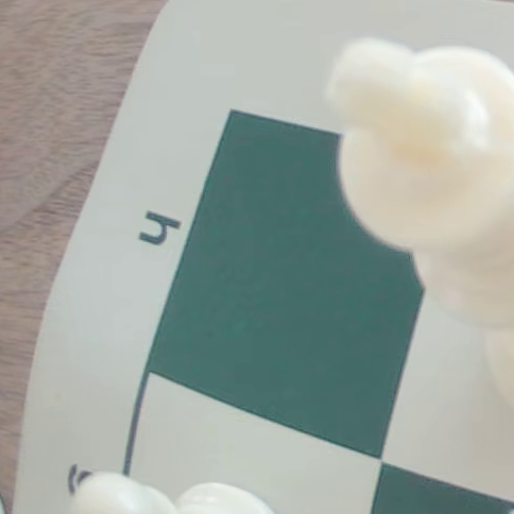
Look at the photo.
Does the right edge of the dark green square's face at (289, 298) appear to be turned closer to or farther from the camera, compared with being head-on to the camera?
Closer
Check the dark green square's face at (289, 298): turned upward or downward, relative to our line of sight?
Up
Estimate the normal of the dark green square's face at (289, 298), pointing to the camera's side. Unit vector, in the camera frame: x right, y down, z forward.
[-0.49, -0.35, -0.80]
